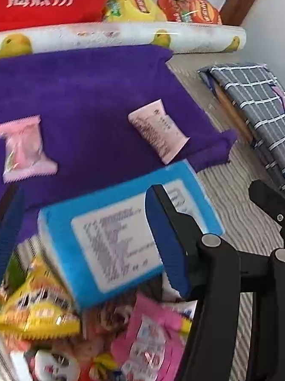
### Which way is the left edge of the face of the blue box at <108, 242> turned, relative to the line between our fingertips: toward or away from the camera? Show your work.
Normal (right, down, forward): (0.38, -0.38, -0.84)
Line between the fingertips: (0.97, -0.03, 0.23)
Result: toward

